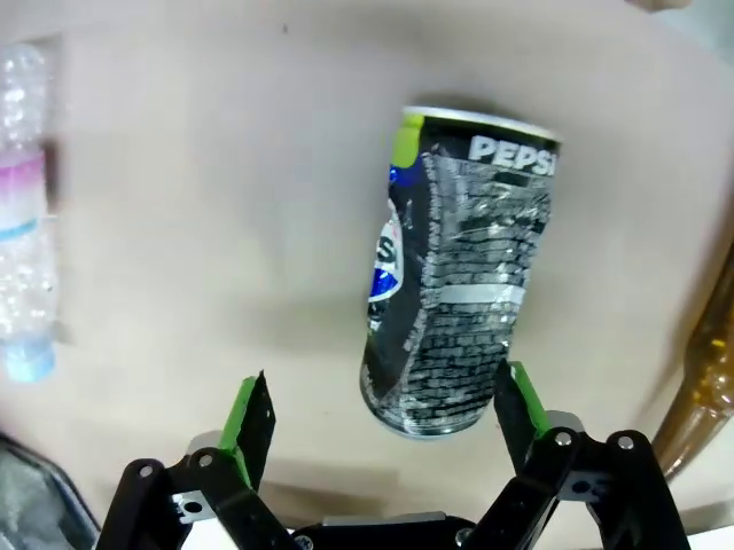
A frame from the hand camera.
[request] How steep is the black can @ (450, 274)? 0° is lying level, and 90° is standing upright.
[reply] 0 deg
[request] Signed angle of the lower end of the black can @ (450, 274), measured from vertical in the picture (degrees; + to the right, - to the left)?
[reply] -15
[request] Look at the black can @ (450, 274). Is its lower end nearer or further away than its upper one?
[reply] Further away
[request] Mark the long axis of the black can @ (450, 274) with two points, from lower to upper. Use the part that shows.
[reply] (403, 433) and (488, 113)
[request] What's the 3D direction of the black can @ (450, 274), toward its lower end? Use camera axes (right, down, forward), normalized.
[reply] x=-0.16, y=0.90, z=0.40
